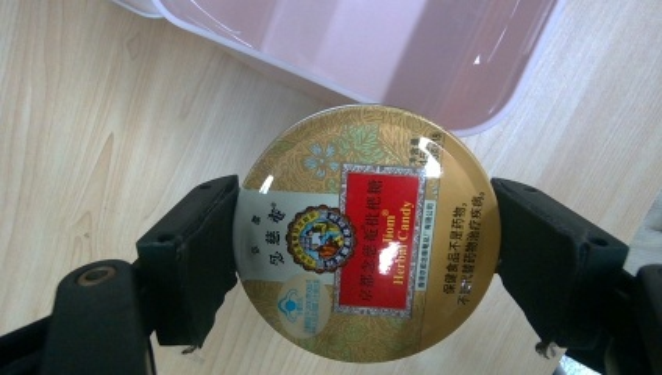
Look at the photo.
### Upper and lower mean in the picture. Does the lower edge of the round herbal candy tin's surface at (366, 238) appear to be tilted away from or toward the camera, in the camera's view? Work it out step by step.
Normal (right, down, forward): (-0.05, 0.14, -0.99)
Result: Away

